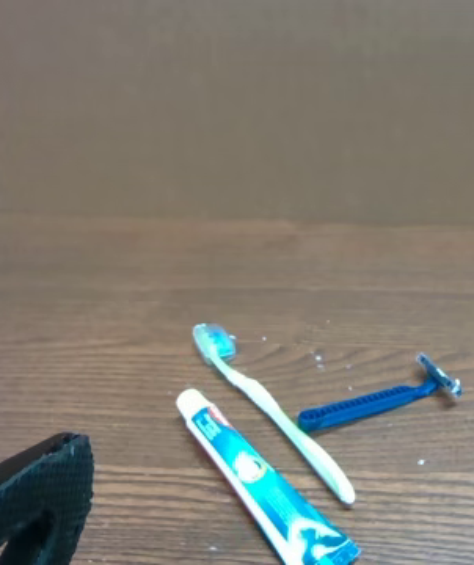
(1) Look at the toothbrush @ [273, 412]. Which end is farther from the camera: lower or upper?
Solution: Upper.
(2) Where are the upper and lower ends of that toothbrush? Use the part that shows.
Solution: [194, 328] and [356, 498]
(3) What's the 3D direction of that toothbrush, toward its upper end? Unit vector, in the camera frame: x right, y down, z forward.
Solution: x=-0.49, y=-0.41, z=0.77
